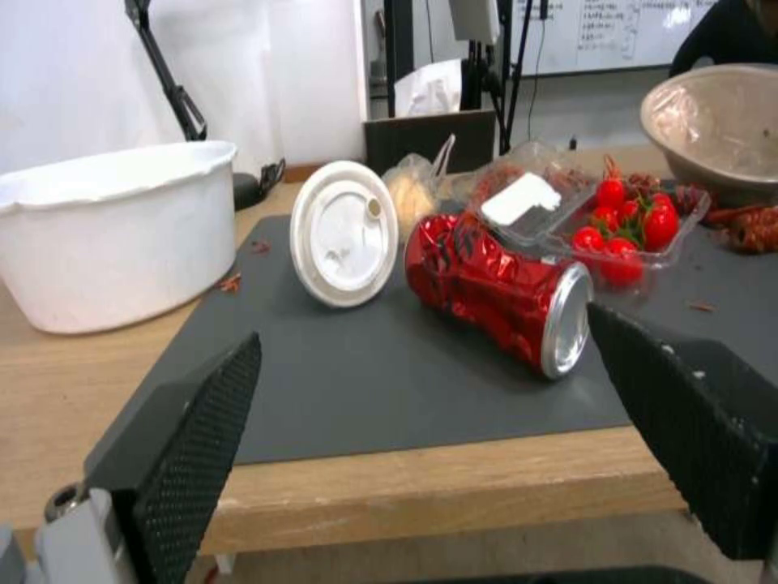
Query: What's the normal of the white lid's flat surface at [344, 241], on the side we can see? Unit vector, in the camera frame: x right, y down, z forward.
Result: (0.27, 0.09, -0.96)
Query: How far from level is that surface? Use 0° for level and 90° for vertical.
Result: 73 degrees
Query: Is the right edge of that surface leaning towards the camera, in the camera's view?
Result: Nope
